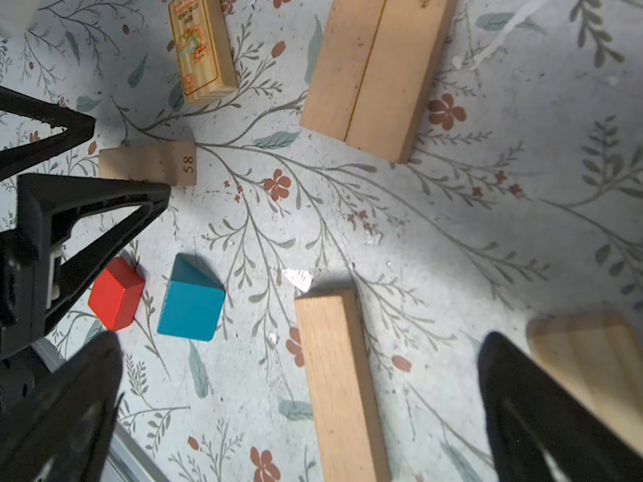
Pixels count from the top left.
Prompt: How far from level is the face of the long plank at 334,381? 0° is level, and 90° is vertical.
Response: 1°

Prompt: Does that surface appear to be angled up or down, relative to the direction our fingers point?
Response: up

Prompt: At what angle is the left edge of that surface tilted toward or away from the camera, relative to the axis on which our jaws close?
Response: away by 30°

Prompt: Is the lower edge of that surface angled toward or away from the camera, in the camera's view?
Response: away

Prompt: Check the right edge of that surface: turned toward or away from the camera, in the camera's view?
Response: toward

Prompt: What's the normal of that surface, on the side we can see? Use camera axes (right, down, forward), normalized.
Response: [-0.45, 0.16, -0.88]

